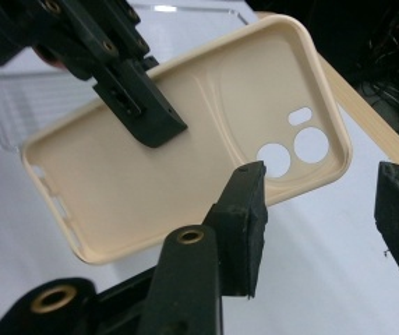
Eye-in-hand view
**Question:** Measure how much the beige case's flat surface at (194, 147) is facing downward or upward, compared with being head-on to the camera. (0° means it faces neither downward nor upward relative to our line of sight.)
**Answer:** 6 deg down.

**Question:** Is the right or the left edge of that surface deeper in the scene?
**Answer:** Left.

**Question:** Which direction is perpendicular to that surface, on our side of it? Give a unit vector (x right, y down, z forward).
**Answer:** (-0.36, 0.16, -0.92)

